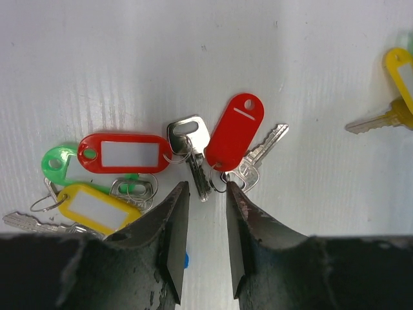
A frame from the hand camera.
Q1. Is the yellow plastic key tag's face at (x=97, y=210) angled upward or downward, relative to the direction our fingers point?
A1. Up

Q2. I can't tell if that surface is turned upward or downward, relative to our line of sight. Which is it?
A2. Down

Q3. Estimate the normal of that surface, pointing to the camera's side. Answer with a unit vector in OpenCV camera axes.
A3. x=0.18, y=0.28, z=-0.94

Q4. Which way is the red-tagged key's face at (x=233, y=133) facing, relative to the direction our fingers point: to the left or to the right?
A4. Right

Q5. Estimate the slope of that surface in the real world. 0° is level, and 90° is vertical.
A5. 4 deg

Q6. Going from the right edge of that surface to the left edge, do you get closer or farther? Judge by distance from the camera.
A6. Closer

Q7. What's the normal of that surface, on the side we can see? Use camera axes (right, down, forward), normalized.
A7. x=0.12, y=0.18, z=-0.98

